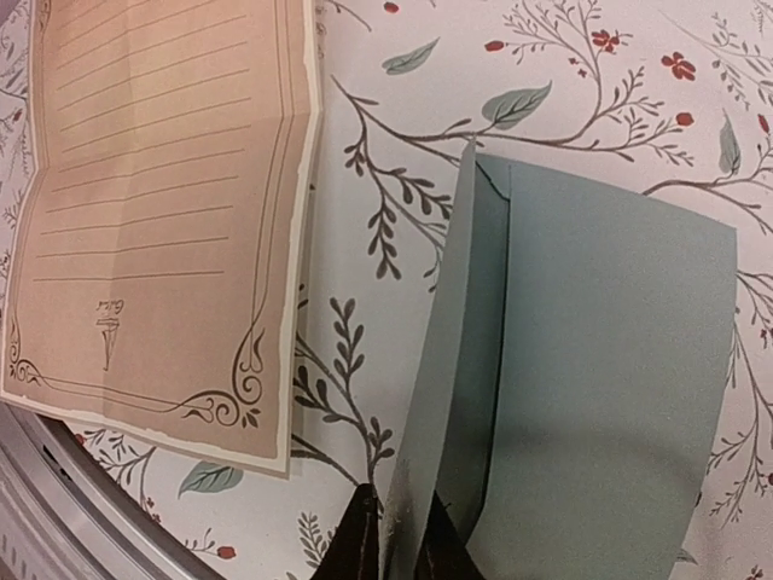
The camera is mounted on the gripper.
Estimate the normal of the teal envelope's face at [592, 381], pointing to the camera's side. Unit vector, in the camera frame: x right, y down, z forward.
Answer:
x=-0.11, y=-0.16, z=-0.98
